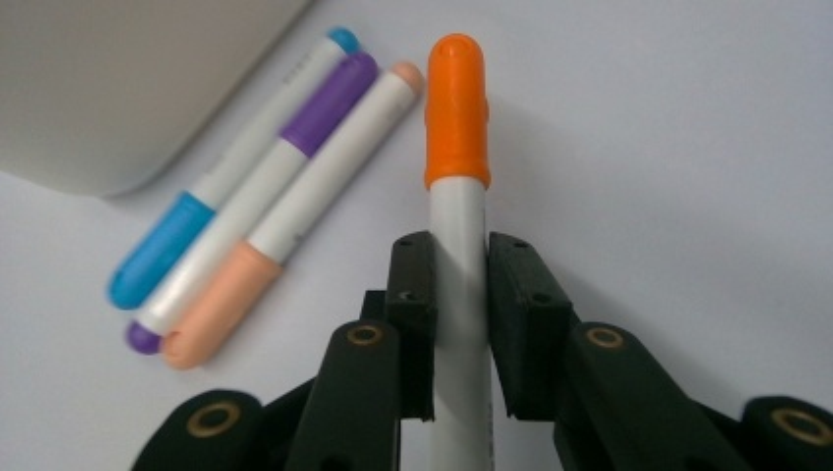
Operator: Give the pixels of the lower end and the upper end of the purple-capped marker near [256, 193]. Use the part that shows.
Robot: [129, 346] and [370, 57]
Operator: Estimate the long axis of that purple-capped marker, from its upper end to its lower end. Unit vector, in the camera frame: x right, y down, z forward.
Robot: (-0.58, 0.79, -0.17)
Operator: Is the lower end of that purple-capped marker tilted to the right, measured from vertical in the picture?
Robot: no
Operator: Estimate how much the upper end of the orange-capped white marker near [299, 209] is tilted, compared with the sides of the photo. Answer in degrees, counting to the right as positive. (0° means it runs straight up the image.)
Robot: 39
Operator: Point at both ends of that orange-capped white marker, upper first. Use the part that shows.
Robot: [414, 66] and [173, 366]
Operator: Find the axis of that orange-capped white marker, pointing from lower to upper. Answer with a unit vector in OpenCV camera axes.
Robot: (0.58, -0.79, 0.18)
